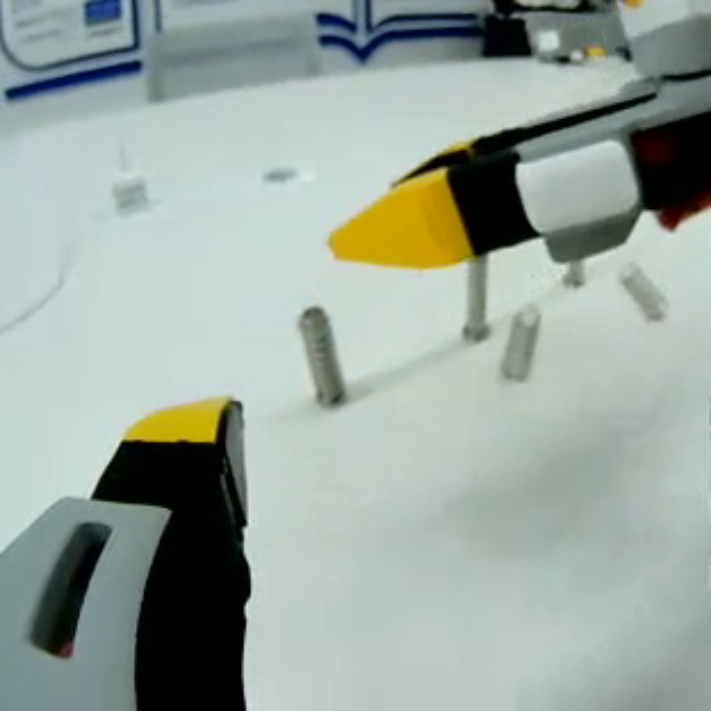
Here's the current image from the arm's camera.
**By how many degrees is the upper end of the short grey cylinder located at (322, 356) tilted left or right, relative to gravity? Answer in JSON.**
{"direction": "left", "degrees": 1}

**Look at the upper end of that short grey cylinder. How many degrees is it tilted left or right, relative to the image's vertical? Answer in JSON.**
{"direction": "left", "degrees": 13}

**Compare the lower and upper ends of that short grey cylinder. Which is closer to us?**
upper

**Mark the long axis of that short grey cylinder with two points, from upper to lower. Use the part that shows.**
(311, 307) and (334, 404)

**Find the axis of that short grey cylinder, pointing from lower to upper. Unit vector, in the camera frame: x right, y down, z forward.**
x=-0.12, y=-0.74, z=-0.66

